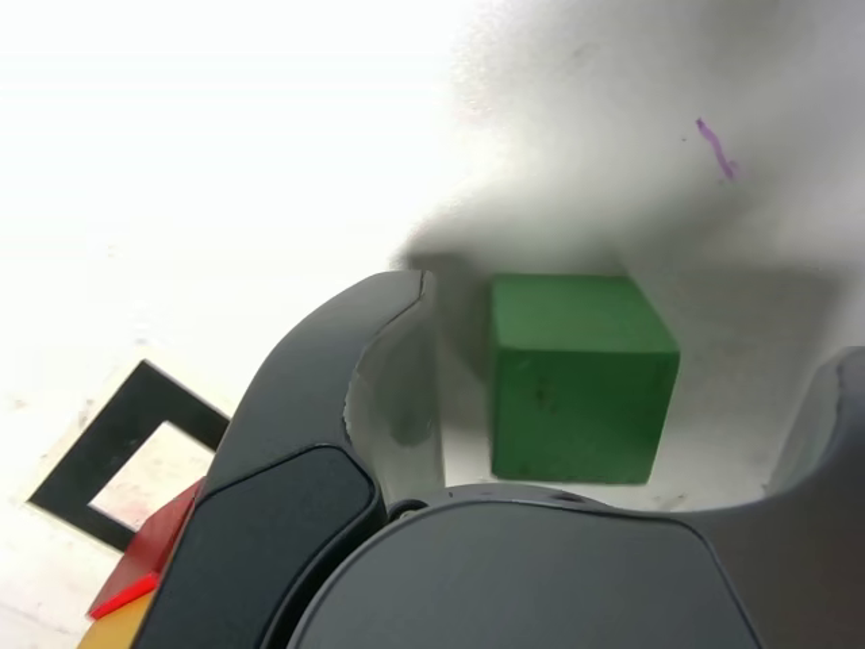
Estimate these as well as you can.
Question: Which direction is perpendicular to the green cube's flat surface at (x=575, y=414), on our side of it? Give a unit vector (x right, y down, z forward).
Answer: x=-0.06, y=0.46, z=-0.89

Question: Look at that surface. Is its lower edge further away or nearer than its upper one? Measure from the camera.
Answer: further away

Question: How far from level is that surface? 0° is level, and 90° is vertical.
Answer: 2°

